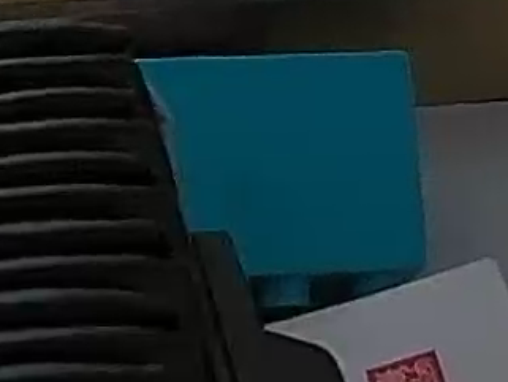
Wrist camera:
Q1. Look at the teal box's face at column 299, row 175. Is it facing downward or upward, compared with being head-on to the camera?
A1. upward

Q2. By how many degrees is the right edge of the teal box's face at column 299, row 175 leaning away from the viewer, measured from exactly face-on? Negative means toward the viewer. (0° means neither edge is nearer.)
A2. 4

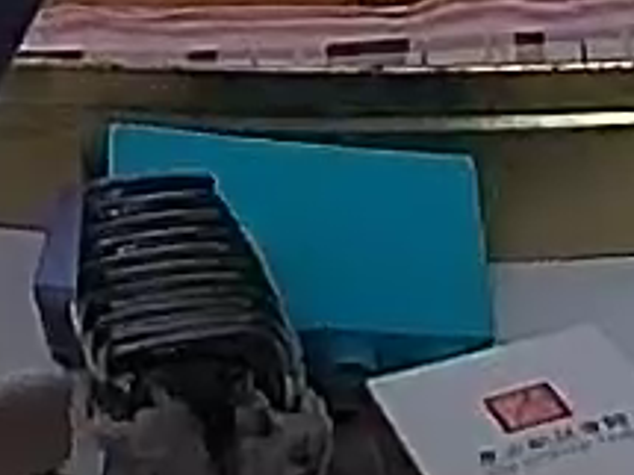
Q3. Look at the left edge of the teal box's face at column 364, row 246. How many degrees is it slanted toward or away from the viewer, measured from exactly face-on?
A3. toward the viewer by 6 degrees

